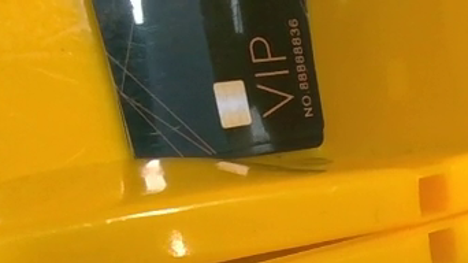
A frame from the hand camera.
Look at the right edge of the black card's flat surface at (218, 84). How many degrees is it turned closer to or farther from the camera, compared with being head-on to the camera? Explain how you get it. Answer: Normal (right, down, forward): (0.38, -0.08, -0.92)
Result: Farther by 22°
